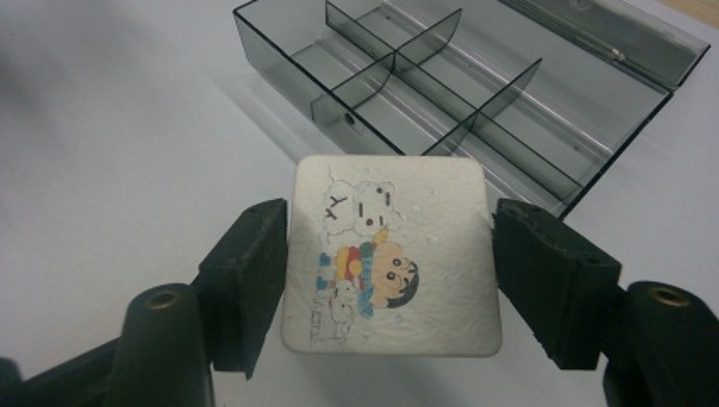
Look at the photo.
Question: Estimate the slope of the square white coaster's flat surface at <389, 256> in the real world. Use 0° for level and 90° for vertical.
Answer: 8°

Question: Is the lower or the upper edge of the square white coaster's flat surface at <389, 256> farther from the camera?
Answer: upper

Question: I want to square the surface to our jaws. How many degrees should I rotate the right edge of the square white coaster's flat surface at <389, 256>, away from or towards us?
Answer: 0°

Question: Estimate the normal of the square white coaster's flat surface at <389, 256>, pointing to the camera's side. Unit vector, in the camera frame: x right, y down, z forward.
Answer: [0.01, -0.35, -0.94]

